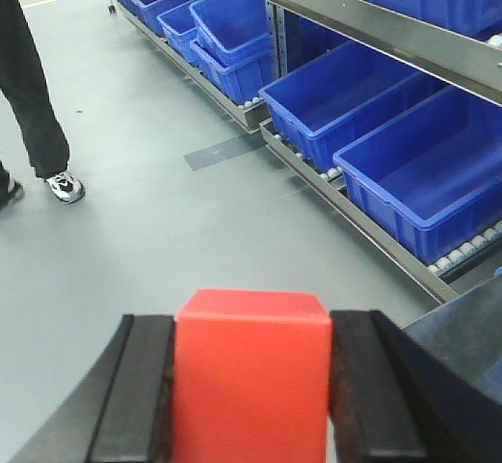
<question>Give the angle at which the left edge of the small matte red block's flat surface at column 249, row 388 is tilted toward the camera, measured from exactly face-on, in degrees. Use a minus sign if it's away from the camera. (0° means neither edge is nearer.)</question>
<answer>4</answer>
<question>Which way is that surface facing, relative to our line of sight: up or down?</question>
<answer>Down</answer>
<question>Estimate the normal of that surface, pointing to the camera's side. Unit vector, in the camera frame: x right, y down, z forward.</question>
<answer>x=0.07, y=0.17, z=-0.98</answer>
